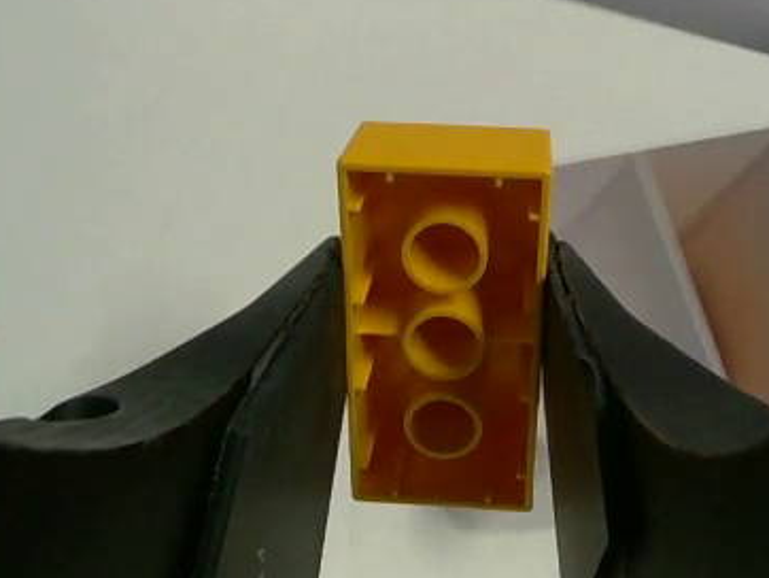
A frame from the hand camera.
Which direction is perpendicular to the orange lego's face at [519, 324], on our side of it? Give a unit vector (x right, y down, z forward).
x=-0.14, y=0.47, z=-0.87
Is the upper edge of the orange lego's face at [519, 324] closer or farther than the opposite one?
closer
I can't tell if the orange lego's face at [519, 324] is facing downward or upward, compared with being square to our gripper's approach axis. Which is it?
up
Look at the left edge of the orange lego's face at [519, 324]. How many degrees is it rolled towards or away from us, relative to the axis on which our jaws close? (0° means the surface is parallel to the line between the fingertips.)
away by 2°
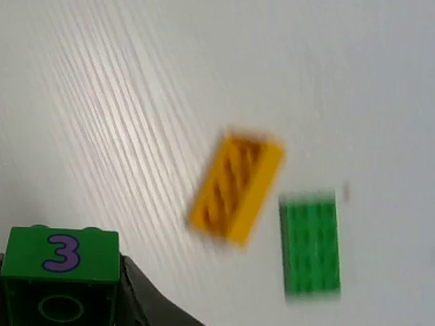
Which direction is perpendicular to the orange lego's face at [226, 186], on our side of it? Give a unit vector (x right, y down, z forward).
x=-0.26, y=-0.35, z=-0.90
